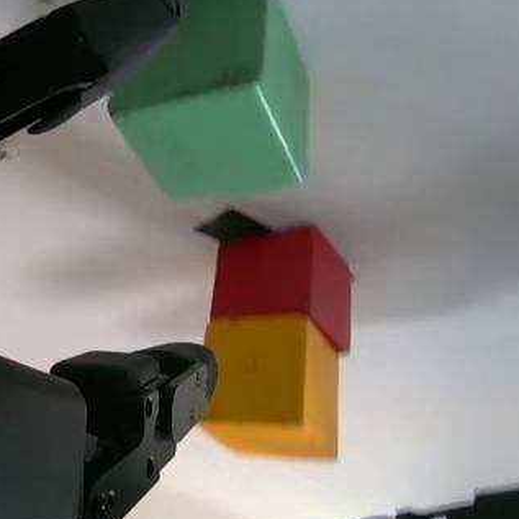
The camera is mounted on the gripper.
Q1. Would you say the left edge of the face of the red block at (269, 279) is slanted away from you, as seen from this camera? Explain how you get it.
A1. Normal (right, down, forward): [-0.44, -0.54, -0.71]
Result: yes

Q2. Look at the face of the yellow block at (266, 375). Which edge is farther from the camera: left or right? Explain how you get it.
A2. Normal (right, down, forward): [-0.41, -0.47, -0.78]
Result: the left edge

